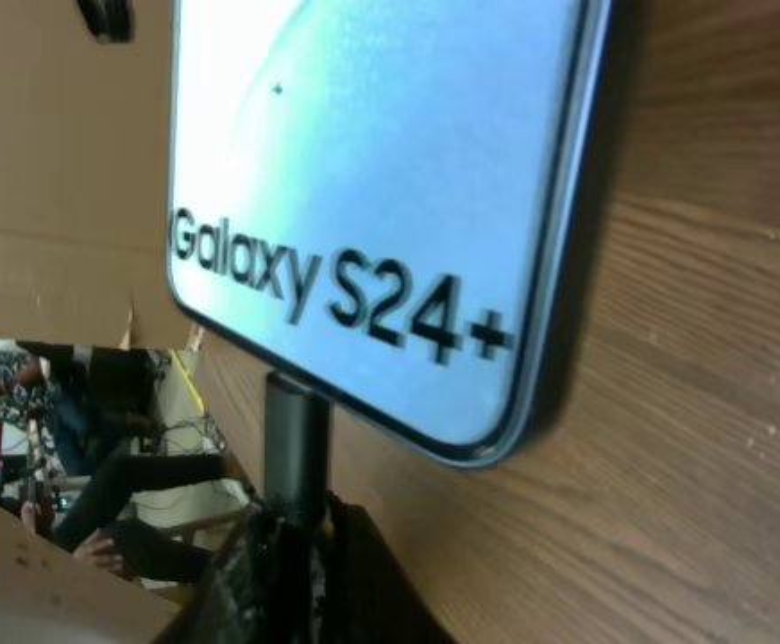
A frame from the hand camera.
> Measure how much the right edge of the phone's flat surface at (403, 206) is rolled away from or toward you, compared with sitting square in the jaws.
49° toward.
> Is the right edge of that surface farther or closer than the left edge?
Closer.
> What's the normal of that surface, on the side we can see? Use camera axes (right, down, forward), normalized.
x=-0.68, y=0.06, z=-0.73
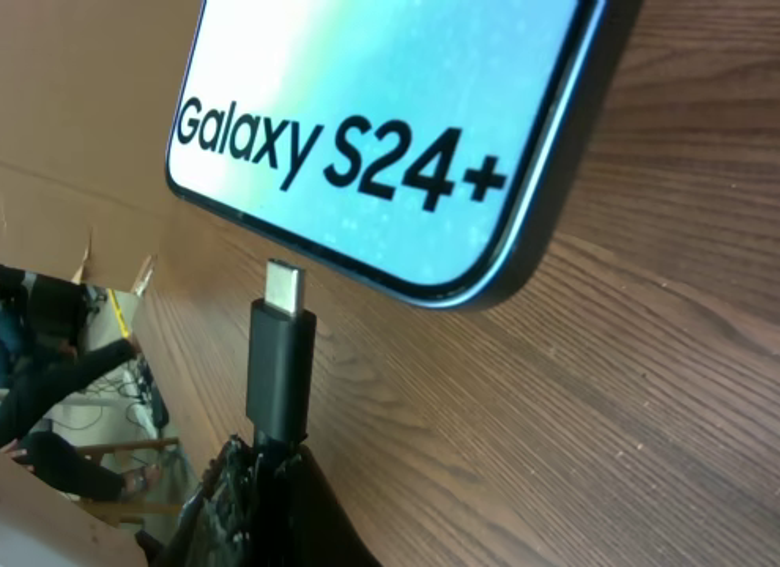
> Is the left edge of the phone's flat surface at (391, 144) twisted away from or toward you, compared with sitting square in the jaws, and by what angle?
48° away.
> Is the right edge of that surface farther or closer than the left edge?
Closer.
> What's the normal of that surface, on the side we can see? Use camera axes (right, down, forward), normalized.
x=-0.59, y=-0.11, z=-0.80
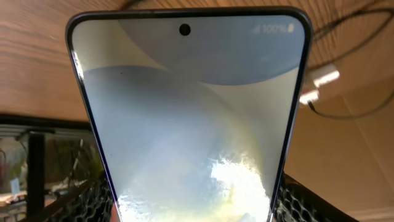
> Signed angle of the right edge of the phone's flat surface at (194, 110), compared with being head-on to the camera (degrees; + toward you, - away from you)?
3
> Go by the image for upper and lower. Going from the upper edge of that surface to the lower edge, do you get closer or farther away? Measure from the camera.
Farther away.
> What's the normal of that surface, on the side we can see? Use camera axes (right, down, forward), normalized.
x=-0.04, y=0.43, z=-0.90
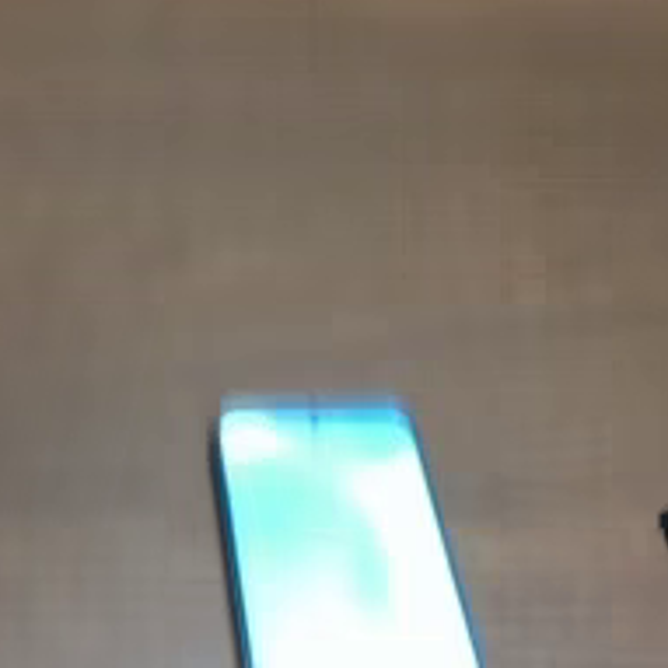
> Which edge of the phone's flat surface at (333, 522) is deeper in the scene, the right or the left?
Right.
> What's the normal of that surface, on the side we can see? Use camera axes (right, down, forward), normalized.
x=0.21, y=-0.58, z=-0.78
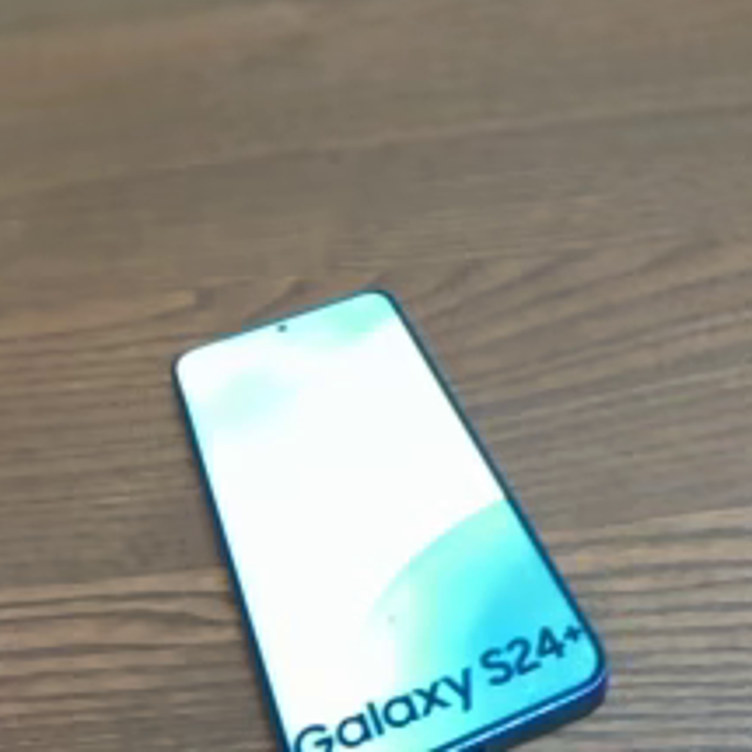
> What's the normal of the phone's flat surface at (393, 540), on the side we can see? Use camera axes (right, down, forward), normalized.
x=-0.13, y=-0.73, z=-0.67
